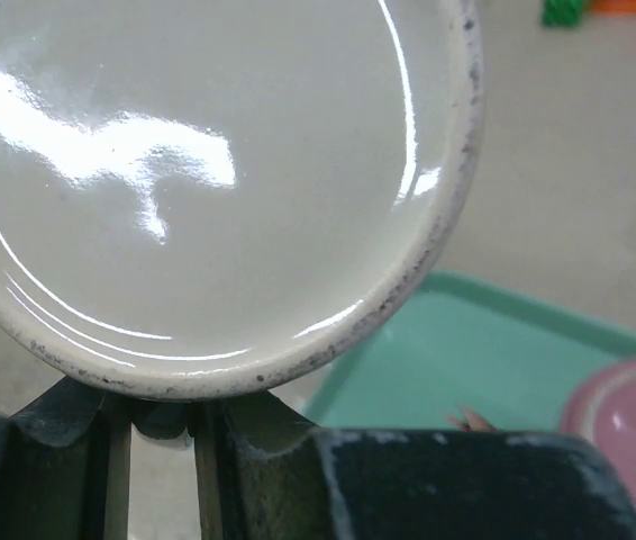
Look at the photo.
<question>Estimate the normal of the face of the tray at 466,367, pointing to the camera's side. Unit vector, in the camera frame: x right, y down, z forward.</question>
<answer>[-0.21, -0.52, -0.83]</answer>
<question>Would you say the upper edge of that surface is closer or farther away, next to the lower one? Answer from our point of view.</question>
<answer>farther away</answer>
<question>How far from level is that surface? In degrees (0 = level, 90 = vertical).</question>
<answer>1°</answer>
